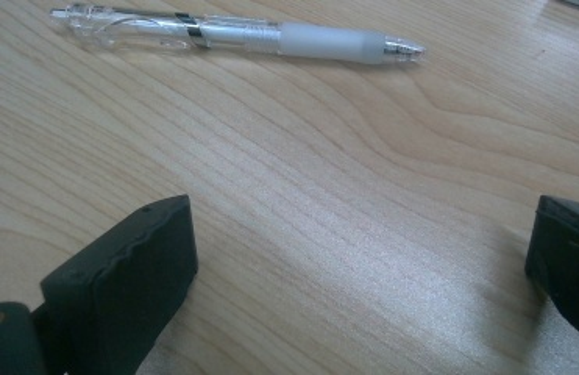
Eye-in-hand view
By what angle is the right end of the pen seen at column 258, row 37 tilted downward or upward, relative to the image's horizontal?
4° down.
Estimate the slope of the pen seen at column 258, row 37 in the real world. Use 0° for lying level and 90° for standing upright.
1°.
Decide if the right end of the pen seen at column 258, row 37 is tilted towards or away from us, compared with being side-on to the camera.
Towards.
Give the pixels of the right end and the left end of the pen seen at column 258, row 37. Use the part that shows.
column 424, row 50 and column 52, row 21
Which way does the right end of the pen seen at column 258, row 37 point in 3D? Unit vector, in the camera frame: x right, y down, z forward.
(0.97, 0.11, -0.19)
